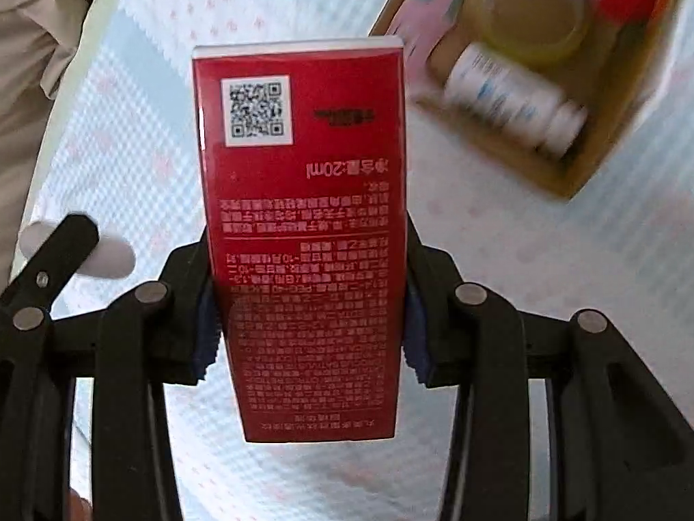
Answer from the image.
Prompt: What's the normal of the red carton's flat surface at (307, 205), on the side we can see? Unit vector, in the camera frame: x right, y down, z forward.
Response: [0.06, 0.45, -0.89]

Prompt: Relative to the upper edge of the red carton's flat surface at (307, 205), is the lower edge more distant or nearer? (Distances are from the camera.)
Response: More distant

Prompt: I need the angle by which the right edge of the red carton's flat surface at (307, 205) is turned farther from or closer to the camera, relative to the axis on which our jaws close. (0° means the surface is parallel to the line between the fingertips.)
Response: 2 degrees closer to the camera

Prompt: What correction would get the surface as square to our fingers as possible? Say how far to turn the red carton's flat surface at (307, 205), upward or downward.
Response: Turn it 9 degrees downward

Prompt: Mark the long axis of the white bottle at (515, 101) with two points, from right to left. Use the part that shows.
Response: (574, 141) and (455, 63)

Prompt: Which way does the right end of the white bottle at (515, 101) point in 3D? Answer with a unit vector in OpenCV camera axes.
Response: [0.76, 0.64, -0.15]

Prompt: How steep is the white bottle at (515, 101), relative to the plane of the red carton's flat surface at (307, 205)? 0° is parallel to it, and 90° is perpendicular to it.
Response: 28 degrees

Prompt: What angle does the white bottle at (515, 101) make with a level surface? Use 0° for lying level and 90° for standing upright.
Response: 3 degrees

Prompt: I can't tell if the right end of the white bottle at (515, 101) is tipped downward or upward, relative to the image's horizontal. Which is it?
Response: Downward

